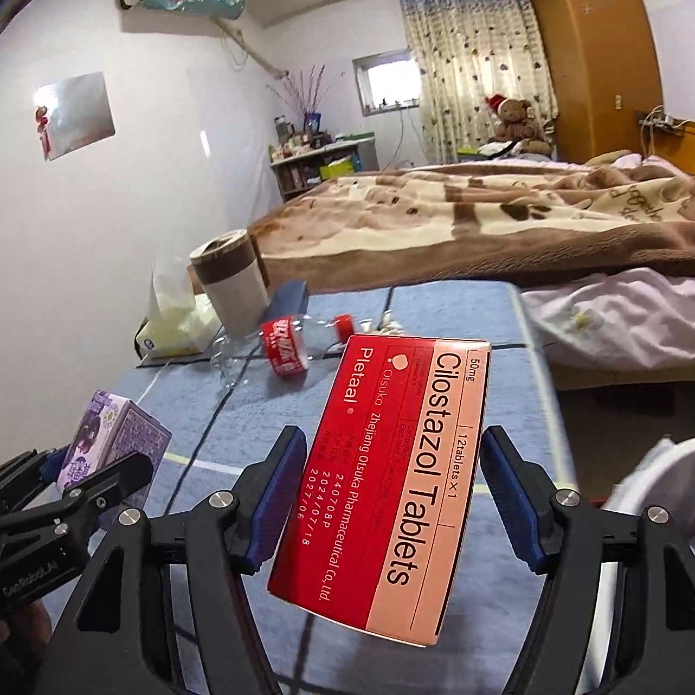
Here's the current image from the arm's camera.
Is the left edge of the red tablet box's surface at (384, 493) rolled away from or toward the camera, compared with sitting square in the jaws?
Away from the camera.
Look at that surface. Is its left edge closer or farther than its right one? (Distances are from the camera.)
Farther.
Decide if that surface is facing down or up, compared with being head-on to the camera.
Up.
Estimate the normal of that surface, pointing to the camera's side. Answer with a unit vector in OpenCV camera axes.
(-0.33, -0.56, -0.76)
